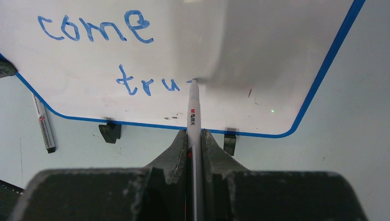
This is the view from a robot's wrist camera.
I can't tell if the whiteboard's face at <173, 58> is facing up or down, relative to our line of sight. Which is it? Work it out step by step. Normal (right, down, forward): [-0.16, 0.75, -0.65]
Result: down
